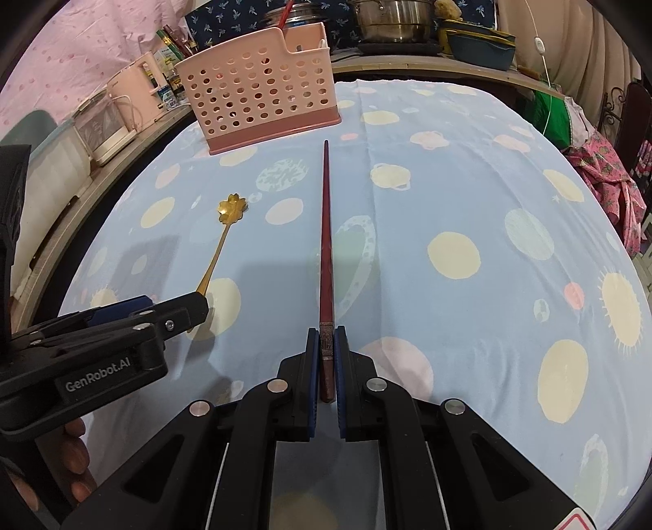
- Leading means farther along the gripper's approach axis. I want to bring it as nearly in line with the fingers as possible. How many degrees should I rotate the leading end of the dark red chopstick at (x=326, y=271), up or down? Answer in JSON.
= {"turn": "down", "degrees": 40}
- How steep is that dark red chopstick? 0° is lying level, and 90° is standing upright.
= 0°
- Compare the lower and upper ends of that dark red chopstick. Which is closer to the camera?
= Lower
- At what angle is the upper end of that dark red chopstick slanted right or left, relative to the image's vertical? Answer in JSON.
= {"direction": "none", "degrees": 0}
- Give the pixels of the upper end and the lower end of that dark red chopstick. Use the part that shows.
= (x=325, y=140) and (x=327, y=402)
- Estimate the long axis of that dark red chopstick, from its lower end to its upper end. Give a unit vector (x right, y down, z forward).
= [0.00, -0.80, 0.60]
